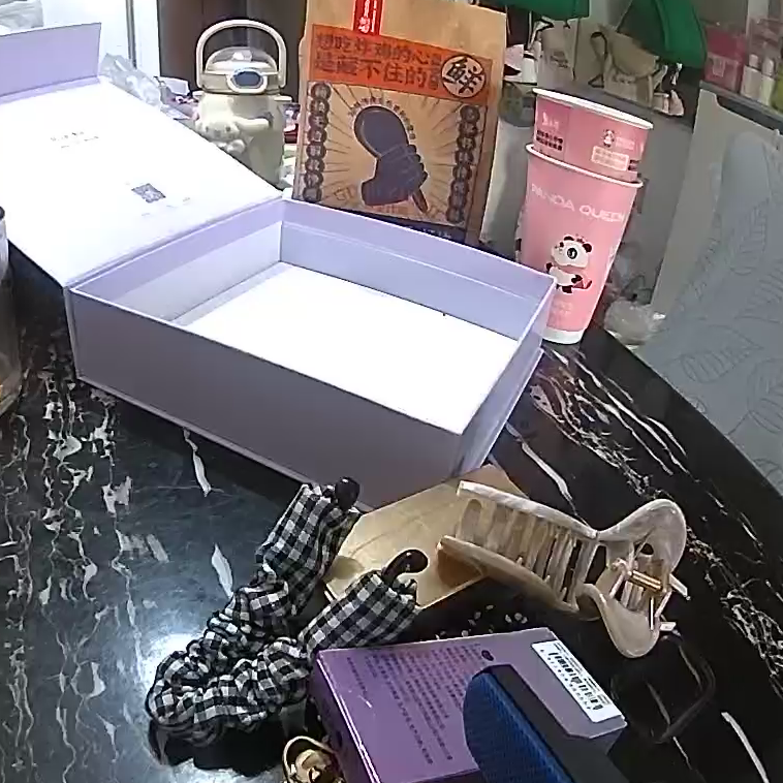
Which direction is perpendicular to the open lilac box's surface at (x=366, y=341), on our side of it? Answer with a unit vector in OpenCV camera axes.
x=0.16, y=-0.83, z=-0.53
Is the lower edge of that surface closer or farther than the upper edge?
closer
